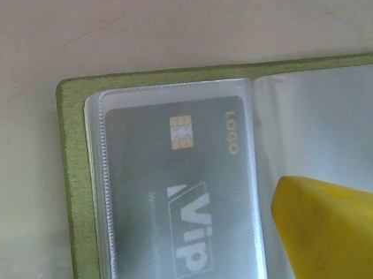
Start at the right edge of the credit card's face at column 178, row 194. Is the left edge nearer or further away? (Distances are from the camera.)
Nearer.
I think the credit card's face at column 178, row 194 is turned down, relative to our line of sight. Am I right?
Yes.
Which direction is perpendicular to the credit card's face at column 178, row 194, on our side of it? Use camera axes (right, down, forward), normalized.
x=0.51, y=0.10, z=-0.85
